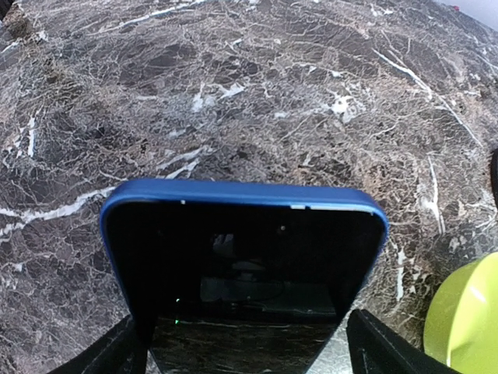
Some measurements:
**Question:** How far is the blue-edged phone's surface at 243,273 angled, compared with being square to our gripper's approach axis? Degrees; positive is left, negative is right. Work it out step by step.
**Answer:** Normal (right, down, forward): x=0.01, y=0.48, z=-0.88
Fingers: x=-0.02, y=-0.40, z=0.92
Result: 1

